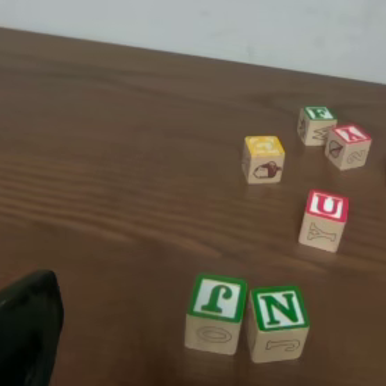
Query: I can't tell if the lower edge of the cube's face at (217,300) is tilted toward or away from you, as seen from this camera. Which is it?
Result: toward
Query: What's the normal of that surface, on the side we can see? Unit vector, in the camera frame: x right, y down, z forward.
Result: x=0.02, y=-0.77, z=-0.64
